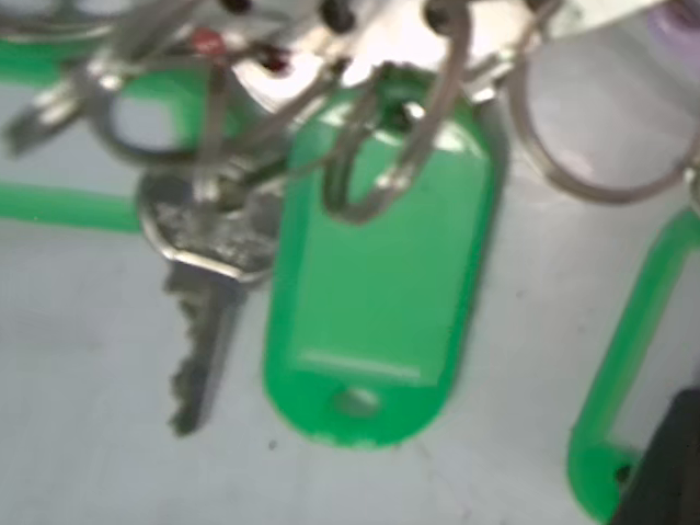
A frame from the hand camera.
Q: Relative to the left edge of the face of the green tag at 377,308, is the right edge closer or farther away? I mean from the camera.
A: Closer.
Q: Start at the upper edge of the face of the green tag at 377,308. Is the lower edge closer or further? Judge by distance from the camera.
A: Further.
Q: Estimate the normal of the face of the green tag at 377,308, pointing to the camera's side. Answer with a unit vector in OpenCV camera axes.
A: [-0.42, 0.49, -0.76]
